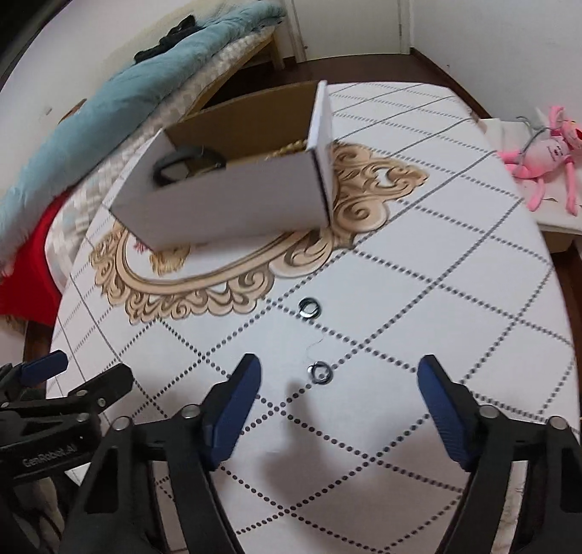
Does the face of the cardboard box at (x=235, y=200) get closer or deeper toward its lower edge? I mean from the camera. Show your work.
Normal (right, down, forward): [-0.06, 0.89, -0.45]
Result: Deeper

